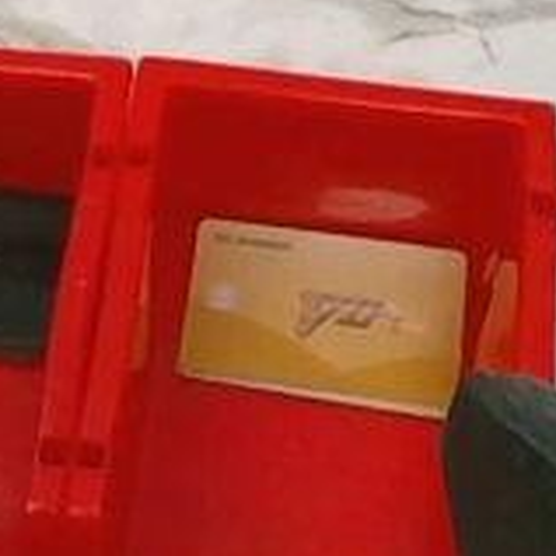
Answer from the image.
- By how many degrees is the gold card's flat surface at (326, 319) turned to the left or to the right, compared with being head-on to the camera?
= to the right by 6°
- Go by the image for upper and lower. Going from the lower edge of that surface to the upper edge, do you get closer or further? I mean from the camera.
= further
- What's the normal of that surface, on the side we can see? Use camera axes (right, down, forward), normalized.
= (0.07, -0.43, -0.90)
